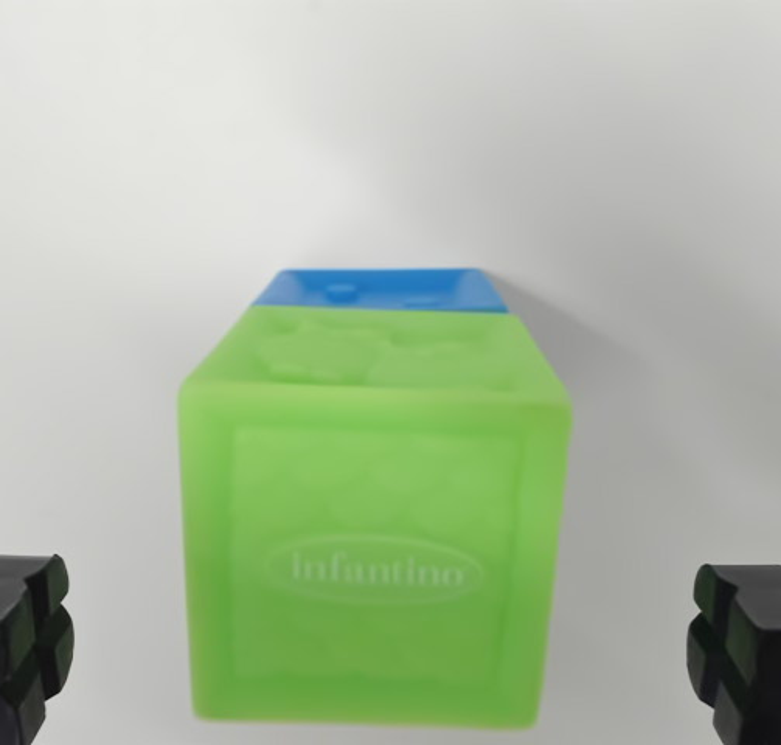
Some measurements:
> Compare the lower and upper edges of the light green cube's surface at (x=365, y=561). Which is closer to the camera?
Upper
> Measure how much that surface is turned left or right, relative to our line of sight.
0°
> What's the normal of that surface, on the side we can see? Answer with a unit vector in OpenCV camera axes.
[0.03, 0.28, -0.96]
